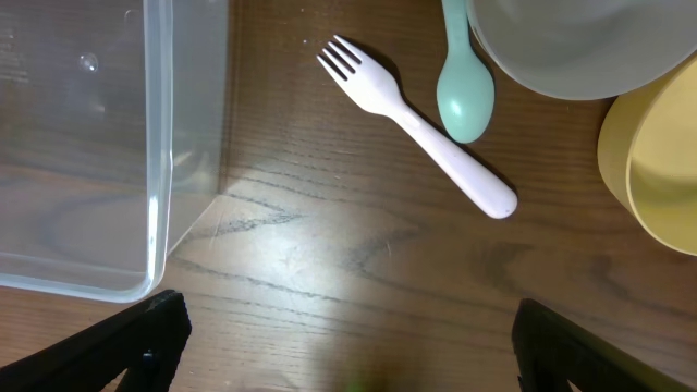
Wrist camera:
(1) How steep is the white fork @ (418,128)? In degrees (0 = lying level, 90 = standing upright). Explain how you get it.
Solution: Ends: right (511,213); left (325,44)
Axis, left to right (right, down, forward): x=0.76, y=0.61, z=0.22
Up: x=-0.04, y=0.33, z=-0.94
Result: 2 deg
